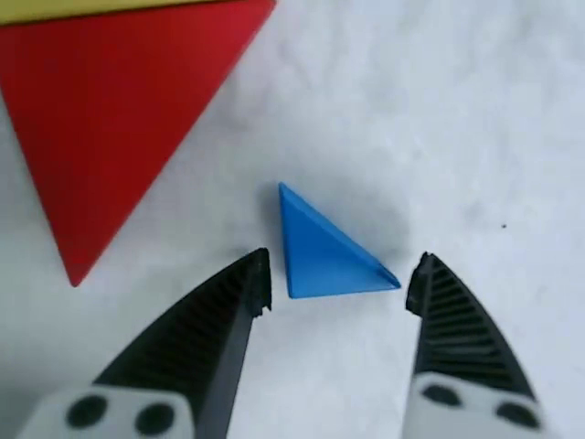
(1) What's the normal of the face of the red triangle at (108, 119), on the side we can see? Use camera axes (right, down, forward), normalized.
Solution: (0.02, 0.25, -0.97)
